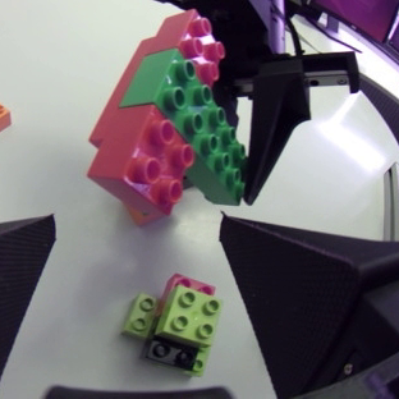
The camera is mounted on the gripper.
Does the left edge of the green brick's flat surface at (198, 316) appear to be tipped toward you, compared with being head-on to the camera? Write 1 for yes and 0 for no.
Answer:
1
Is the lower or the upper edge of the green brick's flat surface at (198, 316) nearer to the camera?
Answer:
lower
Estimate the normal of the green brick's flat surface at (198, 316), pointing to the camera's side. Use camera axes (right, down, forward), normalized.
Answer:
[0.38, -0.54, -0.76]
